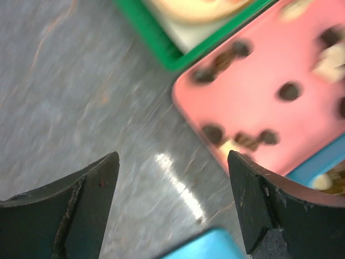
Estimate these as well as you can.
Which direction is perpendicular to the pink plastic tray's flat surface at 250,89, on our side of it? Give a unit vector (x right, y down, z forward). x=-0.04, y=0.03, z=-1.00
